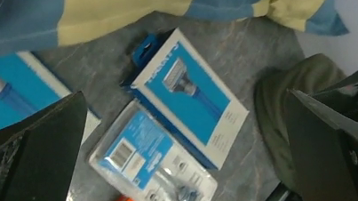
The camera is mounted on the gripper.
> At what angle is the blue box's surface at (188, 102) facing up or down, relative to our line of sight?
up by 7 degrees
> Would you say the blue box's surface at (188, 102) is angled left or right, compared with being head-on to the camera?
right
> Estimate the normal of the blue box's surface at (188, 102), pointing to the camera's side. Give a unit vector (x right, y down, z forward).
x=0.60, y=-0.10, z=-0.80
